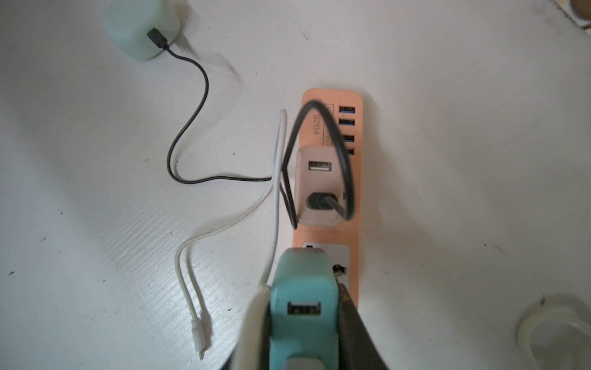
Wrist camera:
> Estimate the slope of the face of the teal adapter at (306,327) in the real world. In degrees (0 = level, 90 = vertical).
6°
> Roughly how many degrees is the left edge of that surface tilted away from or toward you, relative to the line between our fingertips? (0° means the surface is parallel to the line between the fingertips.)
1° toward
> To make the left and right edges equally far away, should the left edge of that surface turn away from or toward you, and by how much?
turn it 3° away from me
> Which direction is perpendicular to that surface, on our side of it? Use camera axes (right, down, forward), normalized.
x=-0.01, y=-0.04, z=-1.00
